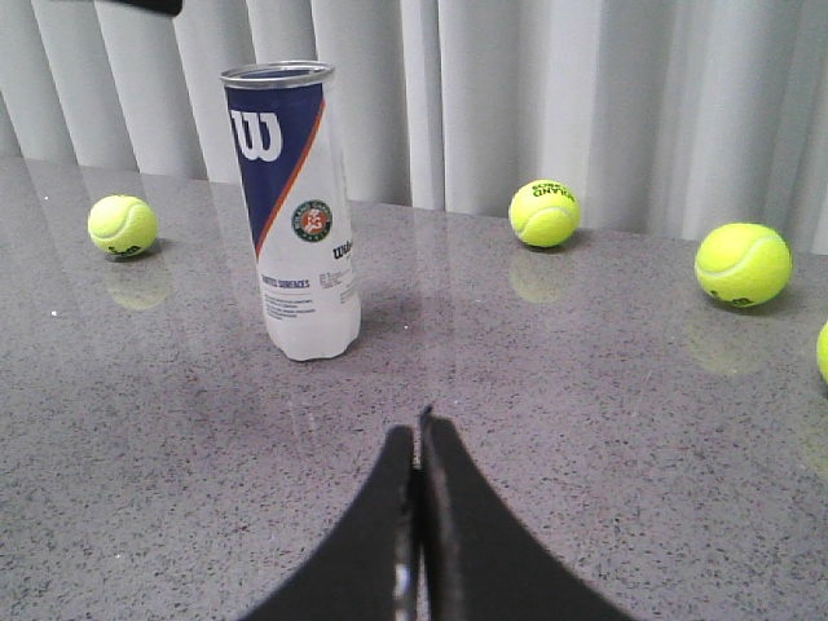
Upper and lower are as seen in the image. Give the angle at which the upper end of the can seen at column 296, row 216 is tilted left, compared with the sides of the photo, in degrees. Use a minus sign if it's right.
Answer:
9
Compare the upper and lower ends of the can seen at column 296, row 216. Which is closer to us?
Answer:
the upper end
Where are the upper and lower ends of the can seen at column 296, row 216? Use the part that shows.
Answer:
column 272, row 62 and column 317, row 359
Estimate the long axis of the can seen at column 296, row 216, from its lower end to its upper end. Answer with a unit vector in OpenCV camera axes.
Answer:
x=-0.05, y=-0.85, z=-0.52
